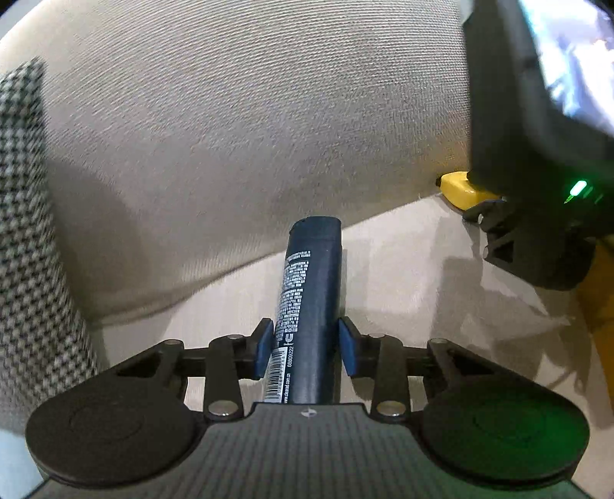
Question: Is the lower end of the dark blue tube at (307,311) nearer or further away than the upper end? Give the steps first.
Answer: Ends: lower (299,406); upper (315,215)
Axis, upper to lower (right, down, forward): [-0.08, 0.85, -0.52]
Result: Nearer

